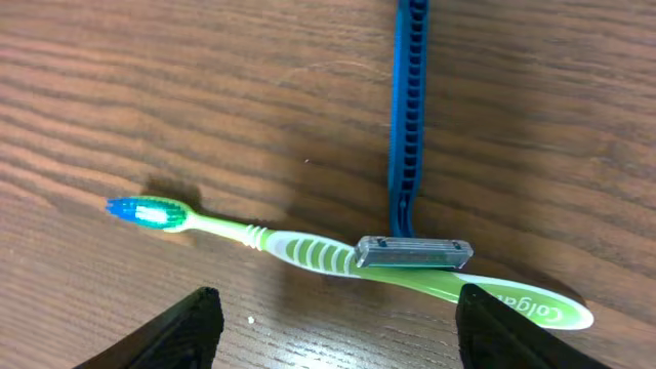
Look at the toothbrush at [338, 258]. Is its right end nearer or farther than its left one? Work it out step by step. Ends: right [593, 319]; left [107, 201]
Axis, left to right (right, down, forward): [0.96, 0.19, -0.21]
Result: nearer
